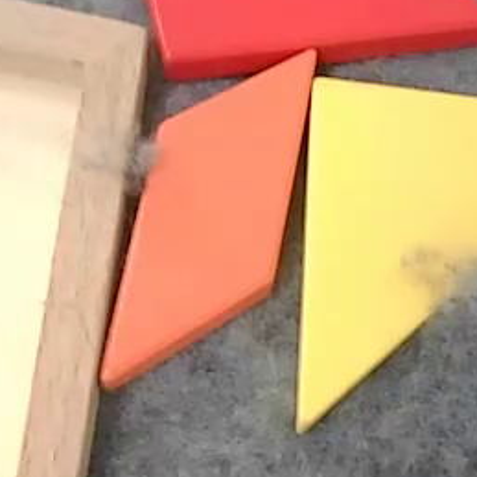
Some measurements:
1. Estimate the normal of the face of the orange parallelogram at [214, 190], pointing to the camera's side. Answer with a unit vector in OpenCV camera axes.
[0.10, -0.42, -0.90]
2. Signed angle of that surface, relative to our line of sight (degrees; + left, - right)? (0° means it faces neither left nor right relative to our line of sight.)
-5
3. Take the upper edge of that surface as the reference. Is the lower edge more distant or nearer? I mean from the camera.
Nearer
